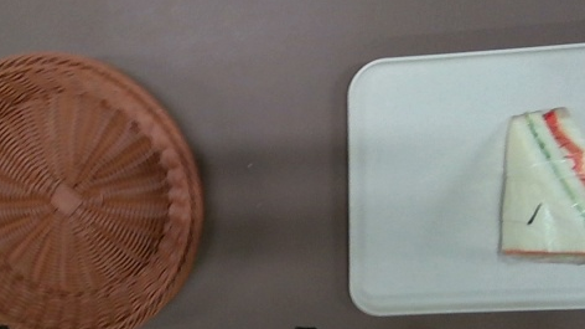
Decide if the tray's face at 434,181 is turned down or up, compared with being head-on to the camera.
down

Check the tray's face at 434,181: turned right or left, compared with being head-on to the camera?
right

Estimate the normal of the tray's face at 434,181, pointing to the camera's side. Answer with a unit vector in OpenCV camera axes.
(0.12, 0.19, -0.98)

